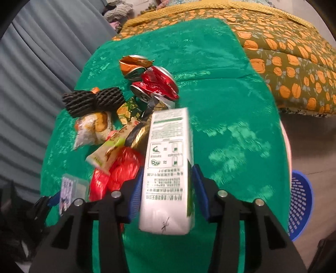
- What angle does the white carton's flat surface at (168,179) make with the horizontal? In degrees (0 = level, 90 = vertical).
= 8 deg
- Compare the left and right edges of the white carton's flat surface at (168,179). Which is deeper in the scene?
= The left edge
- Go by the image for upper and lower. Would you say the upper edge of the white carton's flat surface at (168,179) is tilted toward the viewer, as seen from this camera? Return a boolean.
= False
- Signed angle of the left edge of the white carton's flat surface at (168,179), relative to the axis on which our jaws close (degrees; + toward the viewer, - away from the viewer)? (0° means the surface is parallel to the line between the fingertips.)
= -15
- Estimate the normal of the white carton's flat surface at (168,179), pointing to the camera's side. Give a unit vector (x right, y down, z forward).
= (-0.25, -0.55, -0.79)
